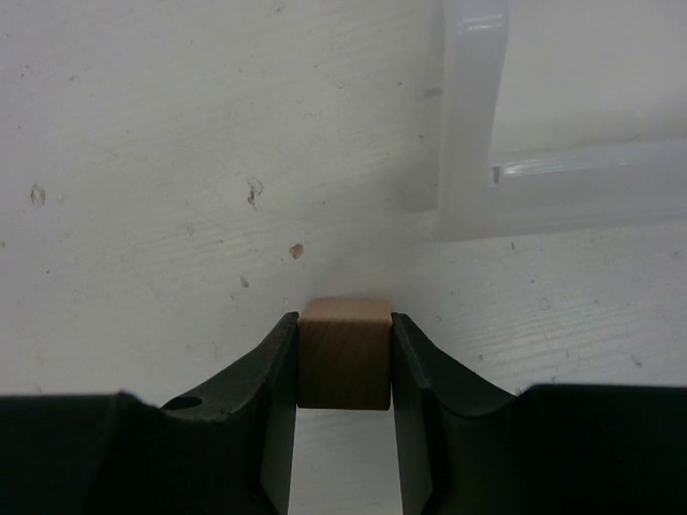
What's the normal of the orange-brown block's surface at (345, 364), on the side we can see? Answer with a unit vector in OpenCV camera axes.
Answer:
x=-0.05, y=-0.02, z=-1.00
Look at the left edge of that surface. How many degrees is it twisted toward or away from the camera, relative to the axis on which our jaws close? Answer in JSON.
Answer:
{"direction": "away", "degrees": 2}
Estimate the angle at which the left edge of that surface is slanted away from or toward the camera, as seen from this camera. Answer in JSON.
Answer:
{"direction": "away", "degrees": 3}
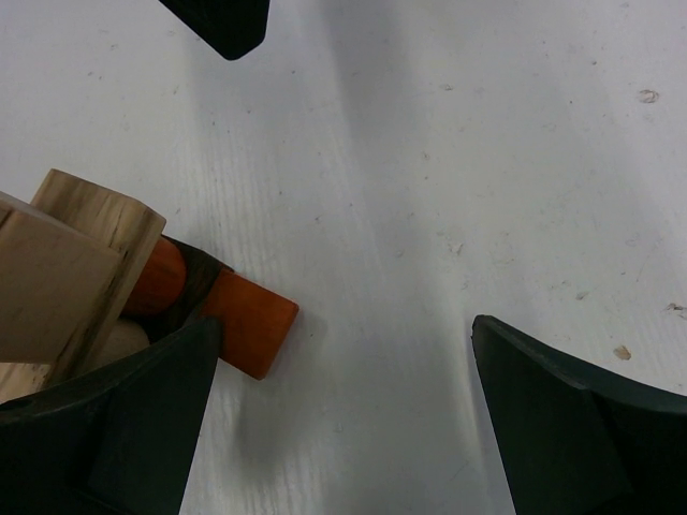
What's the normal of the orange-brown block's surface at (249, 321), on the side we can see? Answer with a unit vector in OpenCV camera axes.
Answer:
x=0.21, y=-0.01, z=-0.98
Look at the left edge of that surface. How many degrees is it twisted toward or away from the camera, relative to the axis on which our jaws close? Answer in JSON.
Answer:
{"direction": "toward", "degrees": 13}
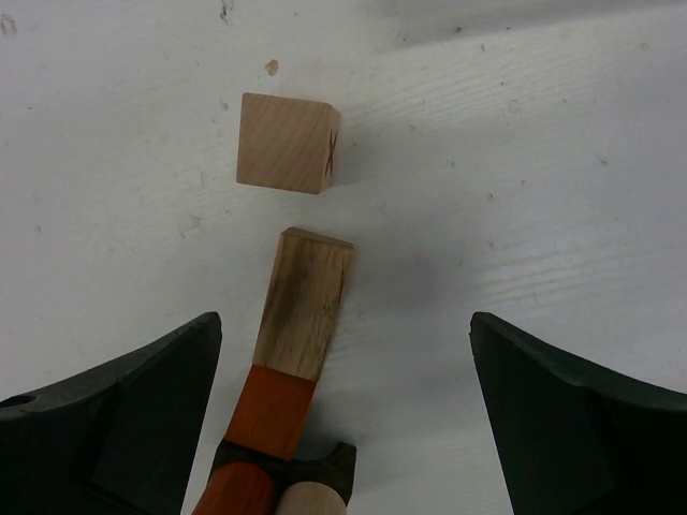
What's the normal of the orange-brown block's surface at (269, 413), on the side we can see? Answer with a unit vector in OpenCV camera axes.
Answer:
x=0.09, y=-0.24, z=-0.97
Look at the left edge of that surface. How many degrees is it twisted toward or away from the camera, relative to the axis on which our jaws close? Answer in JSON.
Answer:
{"direction": "toward", "degrees": 7}
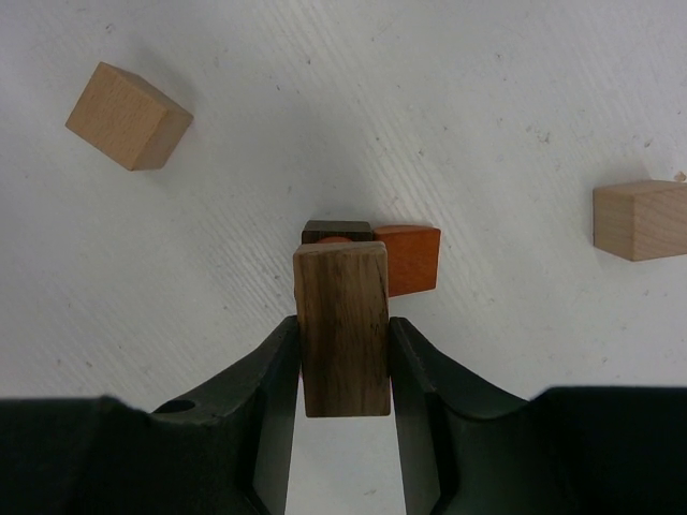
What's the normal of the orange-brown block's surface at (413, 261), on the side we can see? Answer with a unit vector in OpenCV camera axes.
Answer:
x=0.43, y=0.29, z=-0.86
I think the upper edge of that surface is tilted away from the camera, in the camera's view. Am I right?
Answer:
no
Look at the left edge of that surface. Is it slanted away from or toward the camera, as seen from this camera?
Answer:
toward
